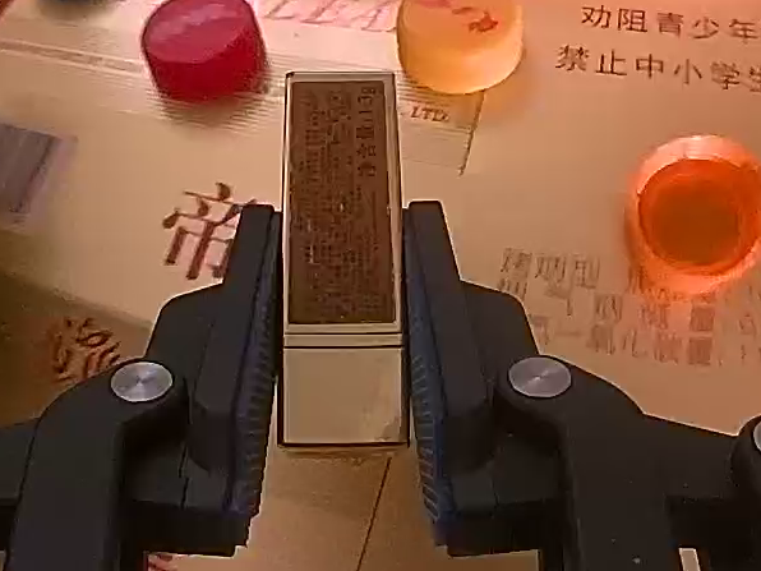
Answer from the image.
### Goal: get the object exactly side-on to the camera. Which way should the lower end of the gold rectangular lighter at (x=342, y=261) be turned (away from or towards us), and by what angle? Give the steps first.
Ends: lower (x=343, y=450); upper (x=340, y=70)
Axis, upper to lower (right, down, forward): x=0.03, y=0.96, z=-0.29
Result: Turn it 20° away from us

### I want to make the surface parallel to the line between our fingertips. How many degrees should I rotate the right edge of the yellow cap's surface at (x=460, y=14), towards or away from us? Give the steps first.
Normal (right, down, forward): x=-0.16, y=-0.38, z=-0.91
Line between the fingertips: x=1.00, y=-0.01, z=0.04
Result: Turn it 11° away from us

